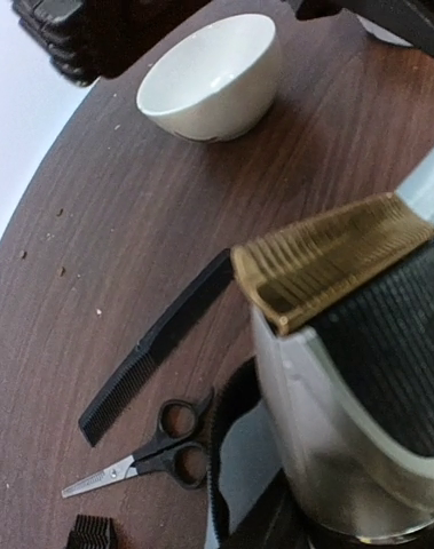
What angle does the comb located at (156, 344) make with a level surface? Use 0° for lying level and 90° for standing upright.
0°
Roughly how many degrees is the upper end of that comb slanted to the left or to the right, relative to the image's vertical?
40° to the right
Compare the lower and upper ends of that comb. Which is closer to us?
The upper end
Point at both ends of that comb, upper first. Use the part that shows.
(235, 256) and (83, 438)
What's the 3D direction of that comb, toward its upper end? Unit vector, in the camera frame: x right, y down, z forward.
x=0.69, y=-0.72, z=-0.10
